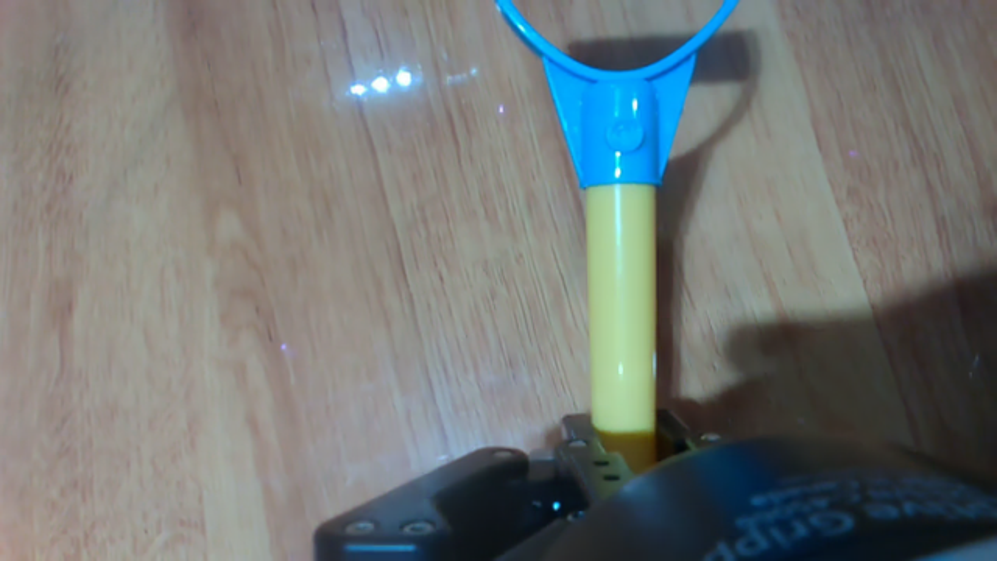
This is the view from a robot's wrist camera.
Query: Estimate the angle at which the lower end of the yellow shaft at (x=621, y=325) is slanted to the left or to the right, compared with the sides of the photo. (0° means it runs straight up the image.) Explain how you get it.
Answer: Ends: lower (x=625, y=471); upper (x=618, y=184)
Result: 1° to the right.
